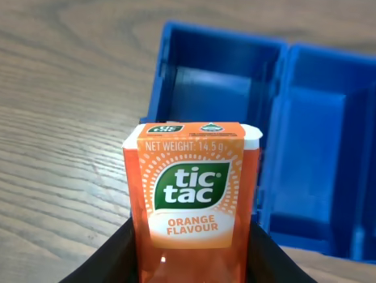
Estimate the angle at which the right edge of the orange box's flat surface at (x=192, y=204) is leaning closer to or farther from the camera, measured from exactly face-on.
1 degree farther
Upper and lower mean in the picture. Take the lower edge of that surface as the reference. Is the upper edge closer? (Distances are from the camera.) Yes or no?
yes
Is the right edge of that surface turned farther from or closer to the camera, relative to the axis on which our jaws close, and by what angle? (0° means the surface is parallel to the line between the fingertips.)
4 degrees farther
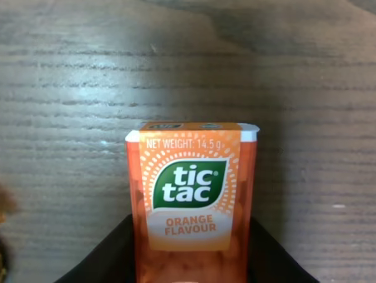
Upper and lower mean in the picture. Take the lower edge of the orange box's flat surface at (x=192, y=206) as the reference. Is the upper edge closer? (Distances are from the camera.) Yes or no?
yes
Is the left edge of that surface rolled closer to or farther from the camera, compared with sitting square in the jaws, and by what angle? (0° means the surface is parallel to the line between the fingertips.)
3 degrees closer
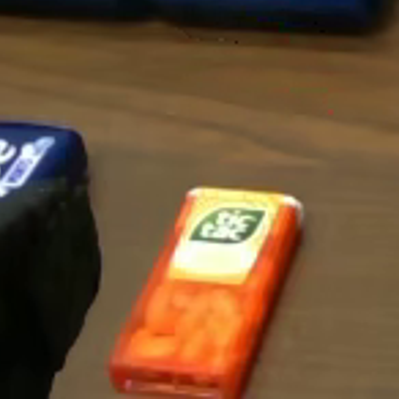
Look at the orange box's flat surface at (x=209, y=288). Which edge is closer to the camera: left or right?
right
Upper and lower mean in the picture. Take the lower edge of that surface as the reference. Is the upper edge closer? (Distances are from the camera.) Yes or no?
no
